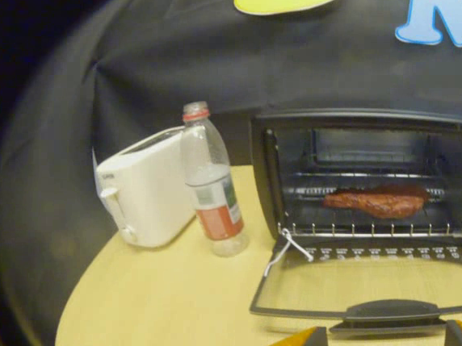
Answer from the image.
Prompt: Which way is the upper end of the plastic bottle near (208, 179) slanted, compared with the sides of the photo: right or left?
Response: left

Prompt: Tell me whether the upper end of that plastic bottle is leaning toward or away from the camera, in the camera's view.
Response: toward the camera

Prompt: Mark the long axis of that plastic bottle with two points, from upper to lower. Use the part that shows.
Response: (193, 102) and (234, 254)

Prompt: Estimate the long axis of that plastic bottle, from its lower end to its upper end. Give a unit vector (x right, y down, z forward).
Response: x=-0.22, y=-0.94, z=-0.27

